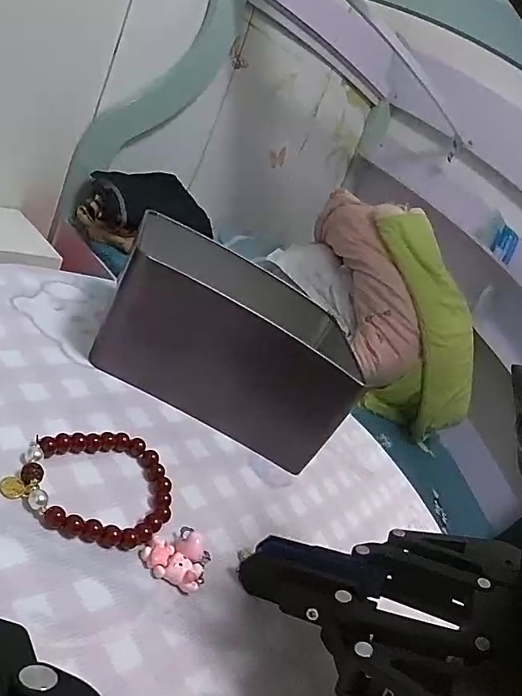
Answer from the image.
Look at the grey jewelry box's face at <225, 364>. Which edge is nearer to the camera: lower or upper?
Upper
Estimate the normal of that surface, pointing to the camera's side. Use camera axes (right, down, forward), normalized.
[0.10, 0.45, -0.89]
